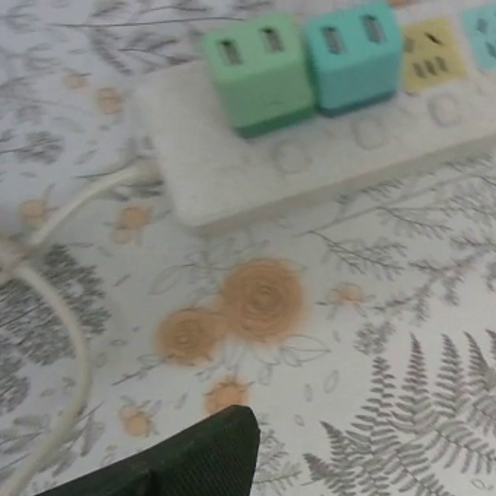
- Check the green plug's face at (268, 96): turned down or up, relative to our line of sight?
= down
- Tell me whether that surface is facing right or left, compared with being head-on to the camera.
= right
